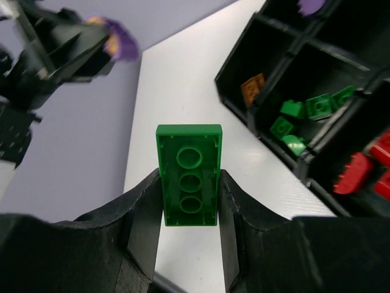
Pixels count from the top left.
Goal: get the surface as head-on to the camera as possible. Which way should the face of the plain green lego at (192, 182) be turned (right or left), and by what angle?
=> Turn it 3 deg right.
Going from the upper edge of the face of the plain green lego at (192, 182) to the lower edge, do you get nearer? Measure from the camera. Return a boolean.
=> False
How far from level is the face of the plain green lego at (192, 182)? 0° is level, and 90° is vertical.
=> 57 deg.
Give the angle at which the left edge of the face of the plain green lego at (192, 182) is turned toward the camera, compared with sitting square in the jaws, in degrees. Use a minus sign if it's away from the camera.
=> 0
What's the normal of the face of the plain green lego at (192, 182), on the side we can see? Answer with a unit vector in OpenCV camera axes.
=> (-0.03, 0.47, -0.88)
